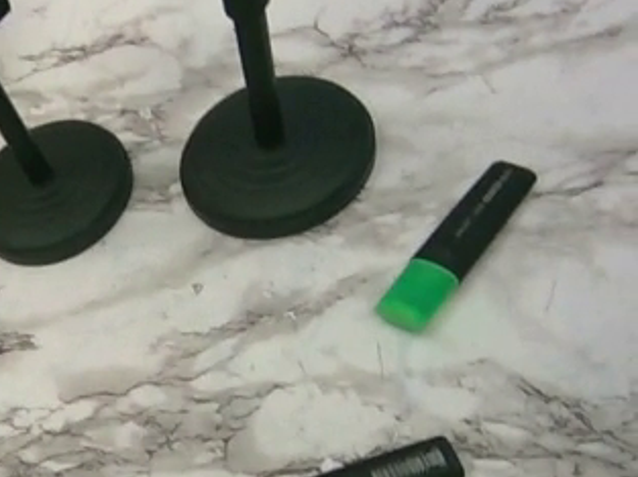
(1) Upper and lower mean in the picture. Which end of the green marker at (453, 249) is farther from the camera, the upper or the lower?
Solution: The upper end.
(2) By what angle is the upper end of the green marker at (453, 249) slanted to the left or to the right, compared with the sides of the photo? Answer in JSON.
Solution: {"direction": "right", "degrees": 39}
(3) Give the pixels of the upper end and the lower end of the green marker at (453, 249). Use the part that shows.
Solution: (520, 166) and (392, 325)
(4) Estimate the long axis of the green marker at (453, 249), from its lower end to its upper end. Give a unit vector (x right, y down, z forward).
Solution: (0.54, -0.69, 0.47)
